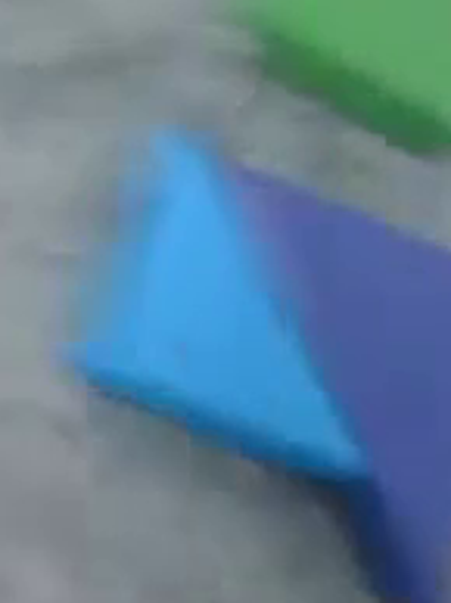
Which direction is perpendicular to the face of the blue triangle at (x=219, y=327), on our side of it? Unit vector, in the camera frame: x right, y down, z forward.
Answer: x=0.47, y=-0.23, z=-0.85
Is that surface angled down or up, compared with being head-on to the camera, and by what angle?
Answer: 14° up
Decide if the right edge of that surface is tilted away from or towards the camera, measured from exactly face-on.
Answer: Away from the camera
